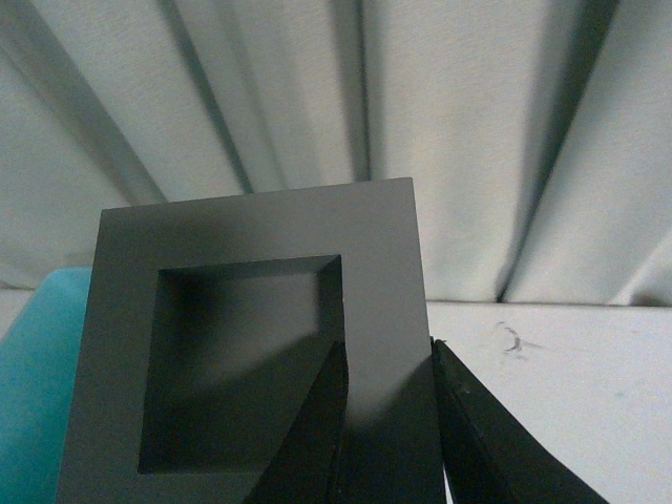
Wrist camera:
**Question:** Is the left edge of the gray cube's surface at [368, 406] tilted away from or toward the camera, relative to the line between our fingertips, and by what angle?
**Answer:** 8 deg away from the camera

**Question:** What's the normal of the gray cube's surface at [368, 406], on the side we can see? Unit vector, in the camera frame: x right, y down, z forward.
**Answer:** [-0.13, -0.33, -0.94]

